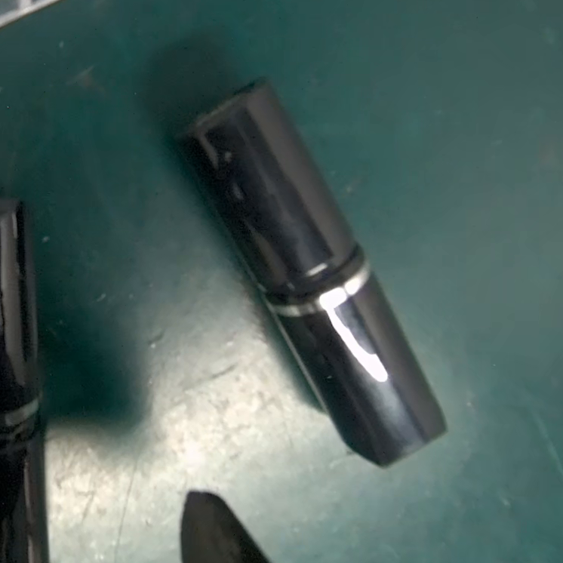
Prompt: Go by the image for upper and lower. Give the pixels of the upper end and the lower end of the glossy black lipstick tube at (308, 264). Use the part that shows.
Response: (219, 104) and (414, 455)

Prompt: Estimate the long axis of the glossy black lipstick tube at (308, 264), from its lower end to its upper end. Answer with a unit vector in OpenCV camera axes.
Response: (-0.45, -0.82, -0.36)

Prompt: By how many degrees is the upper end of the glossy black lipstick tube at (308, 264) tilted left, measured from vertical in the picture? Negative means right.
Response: 29

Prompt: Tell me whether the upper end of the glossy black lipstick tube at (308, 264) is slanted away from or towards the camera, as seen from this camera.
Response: Towards the camera

